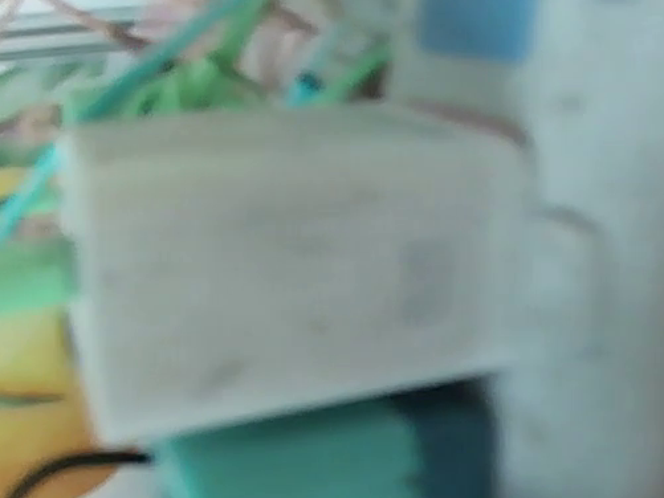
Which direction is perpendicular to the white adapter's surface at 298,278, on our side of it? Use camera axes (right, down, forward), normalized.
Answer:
x=0.33, y=0.19, z=-0.92
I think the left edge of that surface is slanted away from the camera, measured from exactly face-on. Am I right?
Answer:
no
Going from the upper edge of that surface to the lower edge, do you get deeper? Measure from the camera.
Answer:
yes
